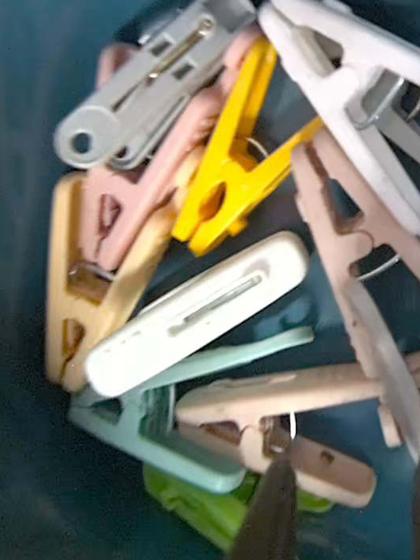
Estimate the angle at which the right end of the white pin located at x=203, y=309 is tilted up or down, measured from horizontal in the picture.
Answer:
32 deg up
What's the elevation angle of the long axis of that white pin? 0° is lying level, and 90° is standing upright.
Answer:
17 deg
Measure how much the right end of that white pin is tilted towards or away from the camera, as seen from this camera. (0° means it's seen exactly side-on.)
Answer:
18 deg towards
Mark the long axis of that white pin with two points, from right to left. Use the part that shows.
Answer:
x=303, y=246 and x=88, y=381
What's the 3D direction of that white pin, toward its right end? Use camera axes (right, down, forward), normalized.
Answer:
(0.83, -0.49, -0.26)
